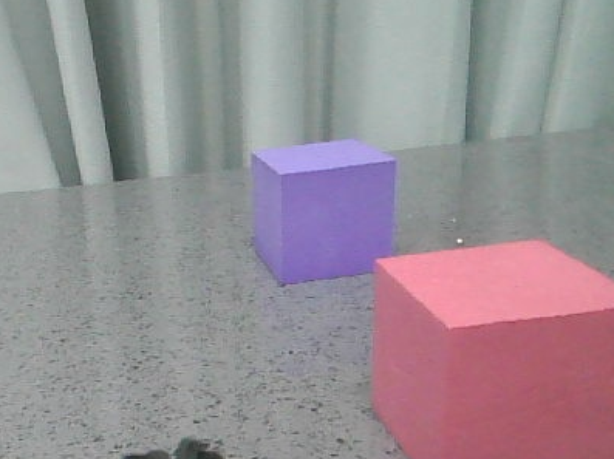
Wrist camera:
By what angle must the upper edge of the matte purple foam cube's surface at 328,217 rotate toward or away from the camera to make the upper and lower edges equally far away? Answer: turn it away from the camera by 18 degrees
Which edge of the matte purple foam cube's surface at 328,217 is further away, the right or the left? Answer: right
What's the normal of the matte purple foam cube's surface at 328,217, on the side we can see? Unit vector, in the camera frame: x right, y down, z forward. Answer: x=0.29, y=0.31, z=-0.91
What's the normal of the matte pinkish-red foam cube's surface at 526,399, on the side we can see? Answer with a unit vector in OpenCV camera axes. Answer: x=0.25, y=0.28, z=-0.93
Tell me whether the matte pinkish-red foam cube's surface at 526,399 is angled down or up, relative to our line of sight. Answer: down
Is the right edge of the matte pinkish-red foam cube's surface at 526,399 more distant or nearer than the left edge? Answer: more distant
